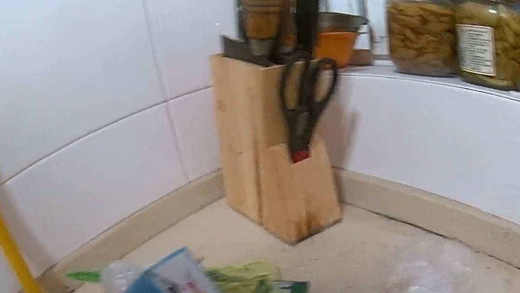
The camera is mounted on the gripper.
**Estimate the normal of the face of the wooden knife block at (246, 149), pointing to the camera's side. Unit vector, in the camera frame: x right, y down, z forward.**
x=-0.83, y=0.30, z=-0.46

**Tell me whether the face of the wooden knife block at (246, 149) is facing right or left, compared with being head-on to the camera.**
Left.

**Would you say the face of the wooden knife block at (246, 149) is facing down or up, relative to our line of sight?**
Down.

